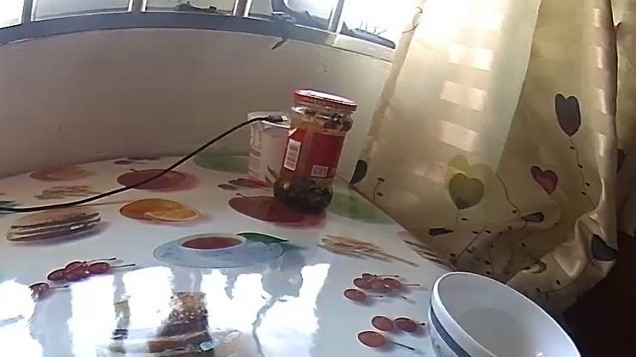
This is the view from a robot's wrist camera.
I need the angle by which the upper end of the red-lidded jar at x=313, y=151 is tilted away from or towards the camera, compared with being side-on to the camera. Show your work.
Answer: Ends: upper x=327, y=93; lower x=300, y=211
Axis, lower to upper (right, down, forward): (0.21, -0.94, -0.26)
Result: Towards by 12 degrees.
